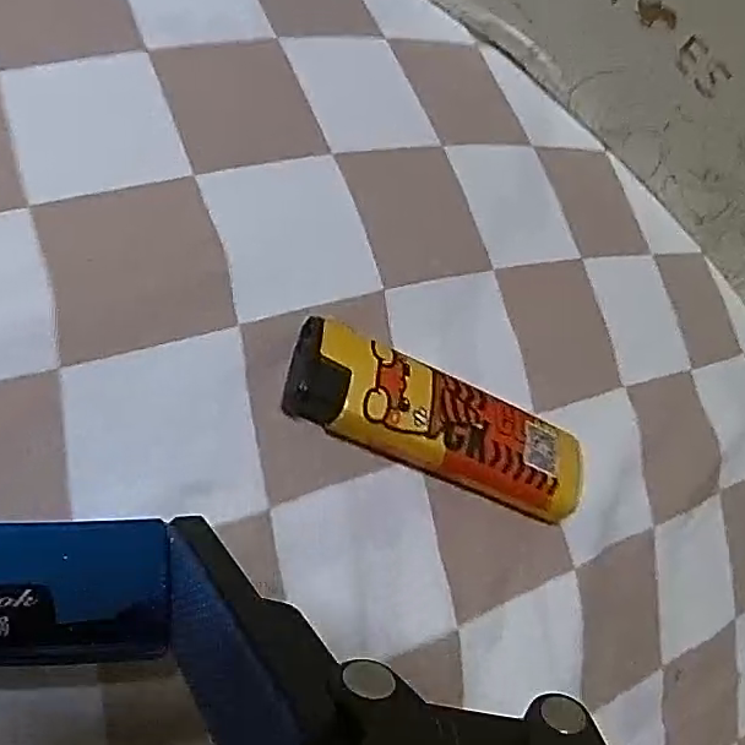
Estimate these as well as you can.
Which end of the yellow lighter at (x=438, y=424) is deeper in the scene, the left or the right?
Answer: Right.
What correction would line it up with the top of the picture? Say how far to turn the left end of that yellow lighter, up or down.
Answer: Turn it down by 25 deg.
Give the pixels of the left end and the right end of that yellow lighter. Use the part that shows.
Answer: (x=290, y=358) and (x=581, y=494)
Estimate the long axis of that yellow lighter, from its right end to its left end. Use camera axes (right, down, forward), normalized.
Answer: x=-0.86, y=-0.37, z=-0.36
